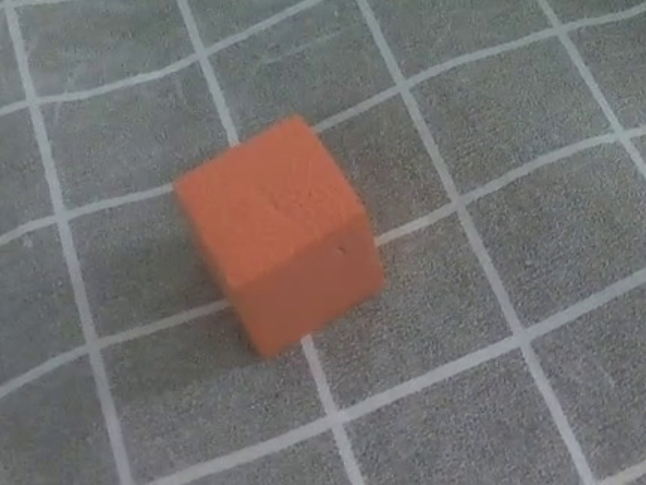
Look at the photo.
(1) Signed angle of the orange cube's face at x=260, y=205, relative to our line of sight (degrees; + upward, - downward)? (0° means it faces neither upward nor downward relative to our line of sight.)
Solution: 34
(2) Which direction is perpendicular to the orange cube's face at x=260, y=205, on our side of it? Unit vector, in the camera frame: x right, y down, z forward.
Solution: (-0.11, -0.53, -0.84)
